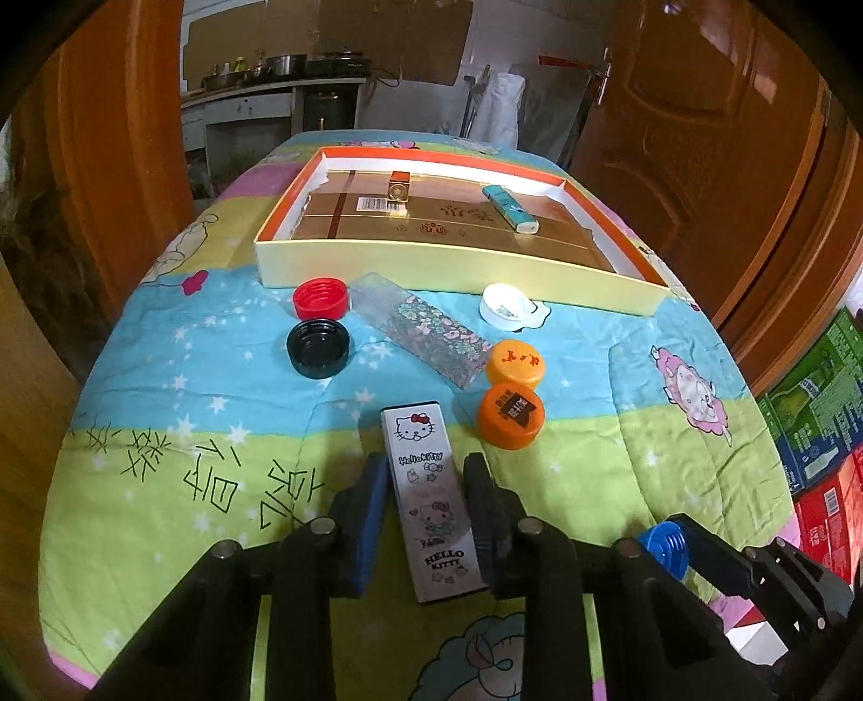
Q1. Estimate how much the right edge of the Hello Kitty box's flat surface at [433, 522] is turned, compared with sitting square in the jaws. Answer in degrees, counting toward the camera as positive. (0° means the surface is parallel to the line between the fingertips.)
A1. -4

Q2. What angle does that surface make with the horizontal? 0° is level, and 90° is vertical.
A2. 5°.

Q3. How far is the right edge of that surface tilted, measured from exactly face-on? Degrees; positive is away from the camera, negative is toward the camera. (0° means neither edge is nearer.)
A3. 5

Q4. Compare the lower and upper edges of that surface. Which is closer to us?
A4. Lower.

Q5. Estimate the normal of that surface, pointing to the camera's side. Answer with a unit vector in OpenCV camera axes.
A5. (0.09, -0.63, -0.77)

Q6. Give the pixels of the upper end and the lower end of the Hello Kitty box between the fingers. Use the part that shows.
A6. [408, 403] and [450, 599]

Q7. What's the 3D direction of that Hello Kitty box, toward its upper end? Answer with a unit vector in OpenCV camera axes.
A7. (-0.20, -0.76, 0.61)

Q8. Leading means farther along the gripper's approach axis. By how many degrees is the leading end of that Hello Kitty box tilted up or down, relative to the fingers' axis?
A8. Up by 40°.

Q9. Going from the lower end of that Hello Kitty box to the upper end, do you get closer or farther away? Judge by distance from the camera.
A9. Farther away.

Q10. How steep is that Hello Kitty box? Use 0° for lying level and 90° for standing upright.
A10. 1°.

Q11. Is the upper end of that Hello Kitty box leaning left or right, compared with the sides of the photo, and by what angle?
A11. Left by 12°.

